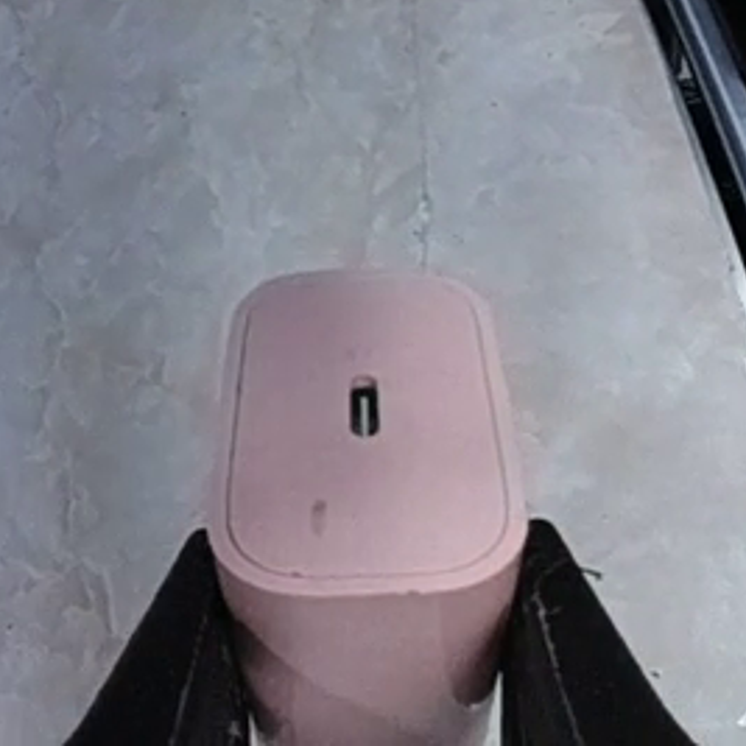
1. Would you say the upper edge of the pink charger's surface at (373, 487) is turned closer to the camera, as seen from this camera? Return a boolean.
false
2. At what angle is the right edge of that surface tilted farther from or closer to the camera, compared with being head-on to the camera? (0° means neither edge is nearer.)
closer to the camera by 2°
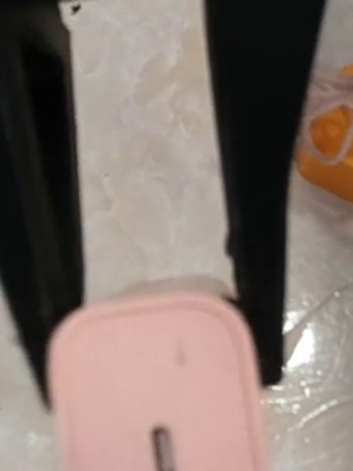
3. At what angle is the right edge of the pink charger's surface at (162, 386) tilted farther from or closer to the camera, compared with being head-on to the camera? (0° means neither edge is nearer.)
closer to the camera by 5°
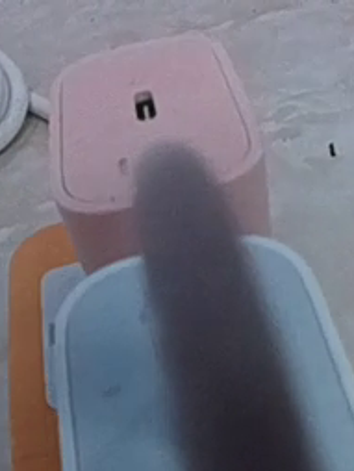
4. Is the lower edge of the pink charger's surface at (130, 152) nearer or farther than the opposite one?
nearer
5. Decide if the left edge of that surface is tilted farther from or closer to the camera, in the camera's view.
farther from the camera
